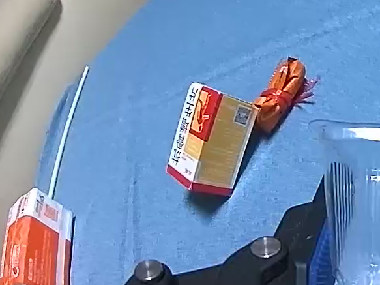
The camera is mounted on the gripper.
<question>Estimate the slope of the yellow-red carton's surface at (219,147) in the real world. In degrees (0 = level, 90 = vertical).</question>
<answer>89 degrees.</answer>
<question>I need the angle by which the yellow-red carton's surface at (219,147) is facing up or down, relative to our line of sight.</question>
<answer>19 degrees down.</answer>
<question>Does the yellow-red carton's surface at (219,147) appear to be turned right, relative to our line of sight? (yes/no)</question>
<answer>Yes.</answer>
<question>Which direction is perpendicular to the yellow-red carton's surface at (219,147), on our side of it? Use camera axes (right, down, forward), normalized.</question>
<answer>[0.49, 0.28, -0.83]</answer>
